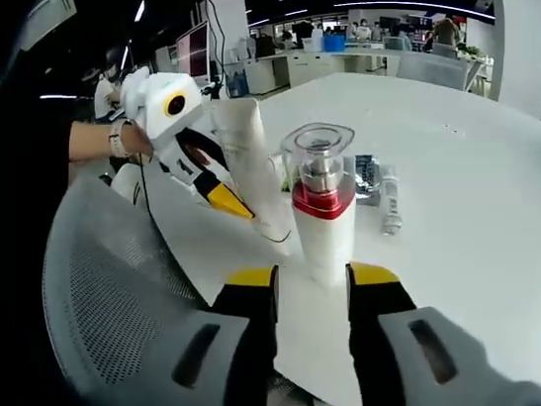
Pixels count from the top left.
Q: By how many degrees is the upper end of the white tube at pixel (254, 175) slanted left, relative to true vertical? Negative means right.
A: 2
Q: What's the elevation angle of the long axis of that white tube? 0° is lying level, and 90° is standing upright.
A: 83 degrees
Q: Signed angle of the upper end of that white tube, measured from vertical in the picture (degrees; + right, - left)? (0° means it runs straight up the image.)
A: -20
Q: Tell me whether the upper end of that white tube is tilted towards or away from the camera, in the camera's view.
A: towards the camera
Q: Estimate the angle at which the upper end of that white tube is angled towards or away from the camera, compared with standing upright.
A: away from the camera by 7 degrees
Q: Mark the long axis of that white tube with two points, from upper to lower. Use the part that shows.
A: (228, 95) and (287, 254)
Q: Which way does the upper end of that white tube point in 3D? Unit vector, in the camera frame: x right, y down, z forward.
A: [-0.29, -0.77, -0.57]
